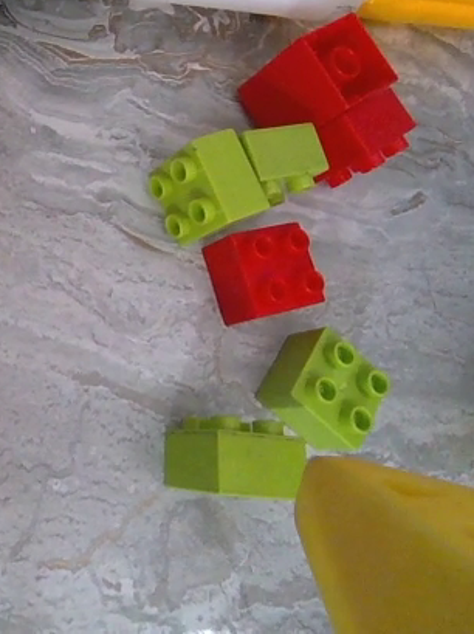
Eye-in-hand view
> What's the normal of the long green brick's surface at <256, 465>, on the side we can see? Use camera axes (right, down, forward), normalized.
[0.57, -0.18, -0.80]
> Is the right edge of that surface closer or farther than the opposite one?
farther
